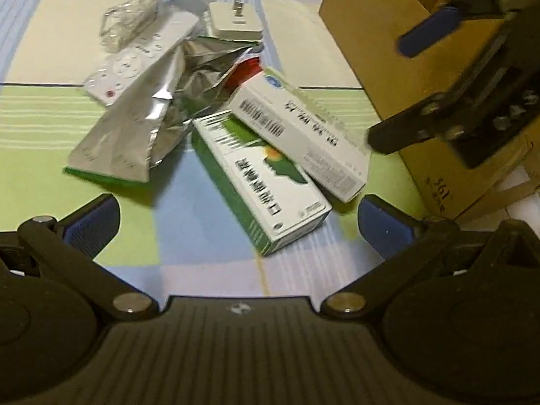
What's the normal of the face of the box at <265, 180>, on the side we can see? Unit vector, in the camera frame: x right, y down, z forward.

x=0.27, y=-0.44, z=-0.86

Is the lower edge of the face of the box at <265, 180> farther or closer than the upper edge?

closer

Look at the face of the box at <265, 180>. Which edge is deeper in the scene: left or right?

the right edge

